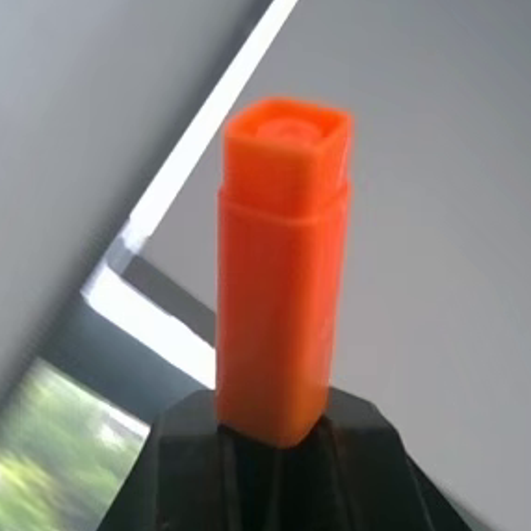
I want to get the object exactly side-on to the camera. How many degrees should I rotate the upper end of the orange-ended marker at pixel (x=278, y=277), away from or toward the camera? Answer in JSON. {"turn": "away", "degrees": 24}
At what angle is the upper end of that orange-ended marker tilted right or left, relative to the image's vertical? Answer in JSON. {"direction": "right", "degrees": 4}
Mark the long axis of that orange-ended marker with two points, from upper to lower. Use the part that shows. (x=290, y=99) and (x=267, y=445)
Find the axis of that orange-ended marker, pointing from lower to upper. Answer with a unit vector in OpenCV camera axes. [0.05, -0.93, -0.37]
